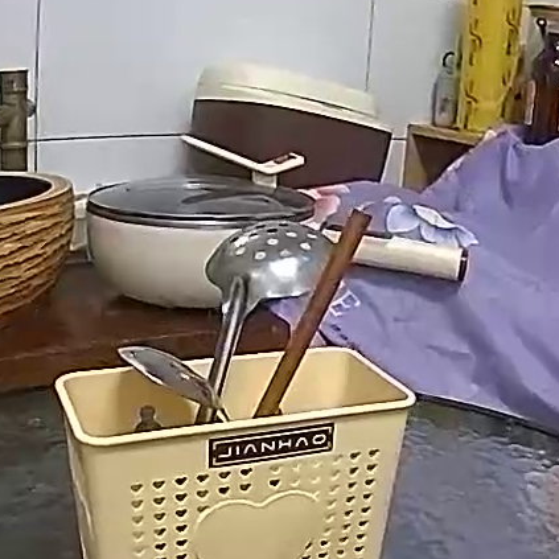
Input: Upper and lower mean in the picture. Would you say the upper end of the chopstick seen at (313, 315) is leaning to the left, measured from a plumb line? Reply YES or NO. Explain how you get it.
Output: Ends: upper (364, 211); lower (262, 419)
Axis, lower to upper (right, down, forward): [0.42, -0.89, -0.15]
Up: [0.05, -0.97, -0.25]
Result: NO
